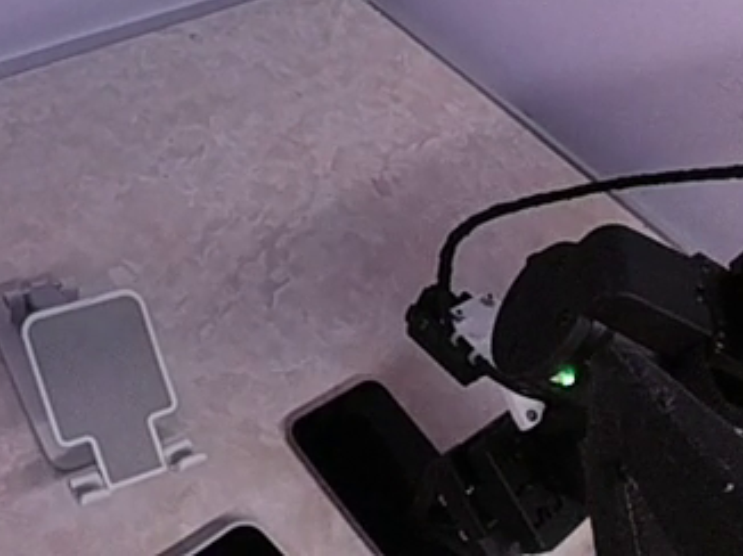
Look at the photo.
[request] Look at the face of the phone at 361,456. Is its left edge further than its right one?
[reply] no
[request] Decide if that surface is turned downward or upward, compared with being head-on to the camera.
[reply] upward
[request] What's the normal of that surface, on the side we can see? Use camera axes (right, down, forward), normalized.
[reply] (0.29, -0.58, -0.76)
